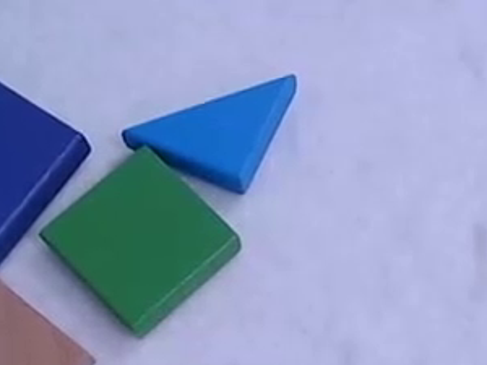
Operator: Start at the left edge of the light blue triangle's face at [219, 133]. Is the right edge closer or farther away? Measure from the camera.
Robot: closer
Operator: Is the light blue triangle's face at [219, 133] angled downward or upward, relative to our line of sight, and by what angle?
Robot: up by 35 degrees
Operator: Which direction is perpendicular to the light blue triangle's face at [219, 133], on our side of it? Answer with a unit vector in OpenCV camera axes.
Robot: x=-0.13, y=-0.51, z=-0.85
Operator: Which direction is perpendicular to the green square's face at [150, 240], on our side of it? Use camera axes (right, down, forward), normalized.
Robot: x=-0.11, y=-0.49, z=-0.87
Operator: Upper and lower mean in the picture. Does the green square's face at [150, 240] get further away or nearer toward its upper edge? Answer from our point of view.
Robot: further away
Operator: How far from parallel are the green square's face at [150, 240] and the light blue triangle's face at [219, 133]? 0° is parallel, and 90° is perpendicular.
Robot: 2 degrees
